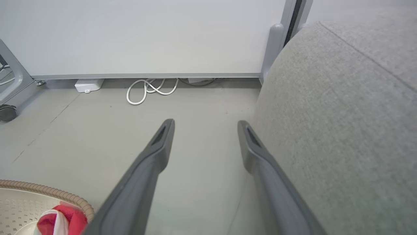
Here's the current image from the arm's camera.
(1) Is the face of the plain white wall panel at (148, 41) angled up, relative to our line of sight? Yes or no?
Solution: no
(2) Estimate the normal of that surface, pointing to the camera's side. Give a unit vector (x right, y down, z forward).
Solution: [-0.04, 0.72, -0.69]
